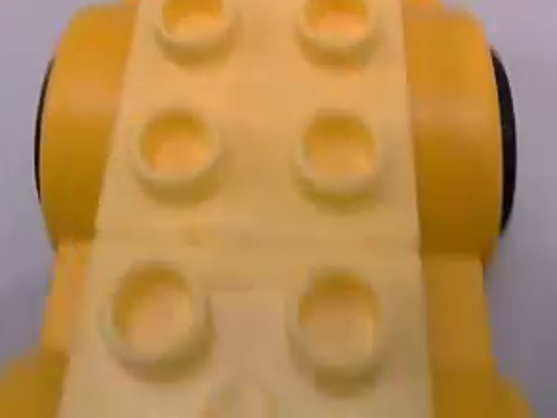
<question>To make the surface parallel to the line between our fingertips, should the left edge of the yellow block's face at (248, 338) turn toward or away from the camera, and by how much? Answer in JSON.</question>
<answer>{"turn": "toward", "degrees": 3}</answer>
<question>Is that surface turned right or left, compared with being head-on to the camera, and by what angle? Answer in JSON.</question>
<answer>{"direction": "left", "degrees": 4}</answer>
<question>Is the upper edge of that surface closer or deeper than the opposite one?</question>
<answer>deeper</answer>
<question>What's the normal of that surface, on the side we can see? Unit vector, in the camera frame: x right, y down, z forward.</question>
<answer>[-0.04, -0.39, -0.92]</answer>
